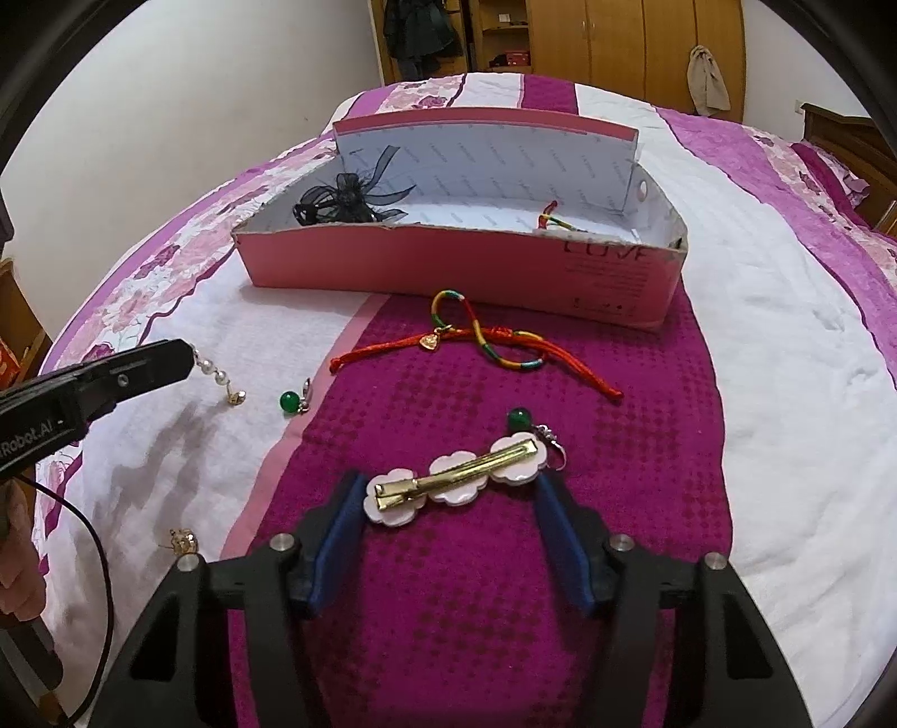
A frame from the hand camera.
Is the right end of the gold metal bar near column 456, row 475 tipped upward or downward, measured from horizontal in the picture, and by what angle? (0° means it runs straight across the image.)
up by 19°
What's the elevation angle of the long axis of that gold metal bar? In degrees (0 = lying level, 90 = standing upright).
1°
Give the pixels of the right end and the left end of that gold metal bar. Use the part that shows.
column 536, row 446 and column 375, row 500
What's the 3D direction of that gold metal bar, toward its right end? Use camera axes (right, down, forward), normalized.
(0.95, -0.28, 0.16)
